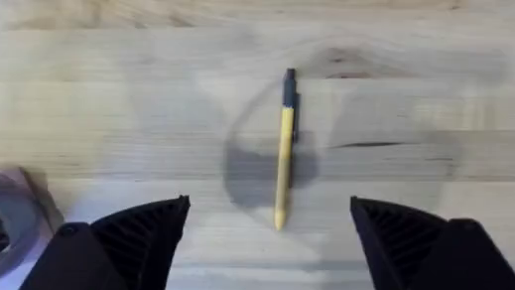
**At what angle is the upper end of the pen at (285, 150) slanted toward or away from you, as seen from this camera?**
toward by 7 degrees

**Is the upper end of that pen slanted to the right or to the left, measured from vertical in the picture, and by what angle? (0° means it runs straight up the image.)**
right by 5 degrees

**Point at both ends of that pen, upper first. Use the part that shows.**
(292, 68) and (279, 230)

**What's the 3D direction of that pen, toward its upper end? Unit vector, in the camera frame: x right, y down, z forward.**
(0.07, -0.99, -0.11)

